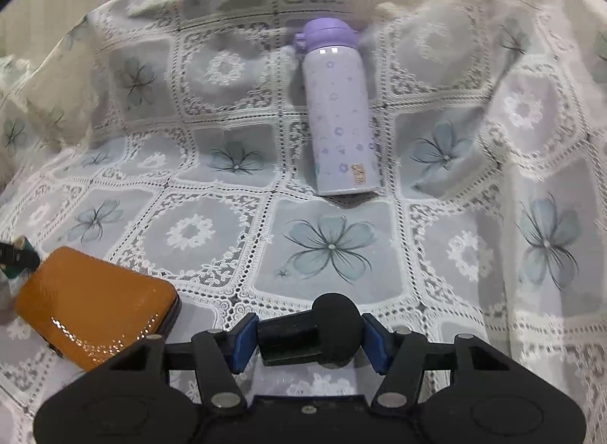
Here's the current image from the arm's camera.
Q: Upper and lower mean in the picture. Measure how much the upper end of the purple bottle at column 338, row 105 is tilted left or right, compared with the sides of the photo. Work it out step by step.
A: Ends: upper column 325, row 17; lower column 348, row 195
Result: left by 7°
